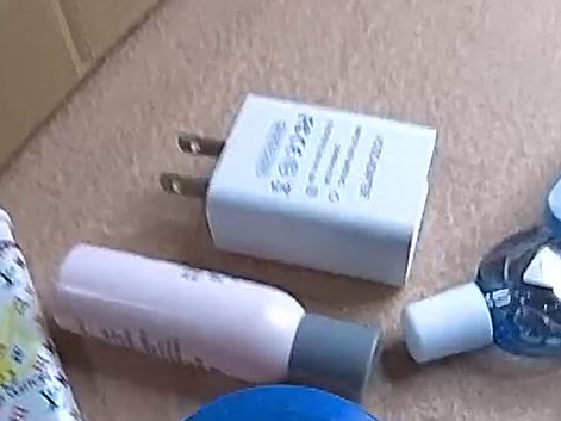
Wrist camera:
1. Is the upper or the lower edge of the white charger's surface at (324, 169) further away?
Upper.
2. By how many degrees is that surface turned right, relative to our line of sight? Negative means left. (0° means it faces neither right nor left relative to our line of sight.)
-1
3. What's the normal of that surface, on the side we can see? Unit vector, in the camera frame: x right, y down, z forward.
(-0.06, -0.58, -0.82)
